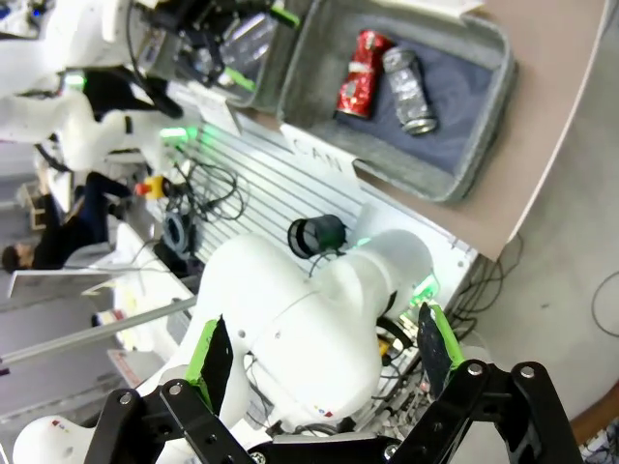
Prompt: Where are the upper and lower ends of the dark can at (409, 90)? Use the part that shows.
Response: (395, 47) and (421, 134)

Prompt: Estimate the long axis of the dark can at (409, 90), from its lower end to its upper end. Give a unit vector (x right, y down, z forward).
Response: (-0.24, -0.97, -0.06)

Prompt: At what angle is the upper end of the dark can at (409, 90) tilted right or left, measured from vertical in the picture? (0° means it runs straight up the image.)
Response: Left by 17 degrees

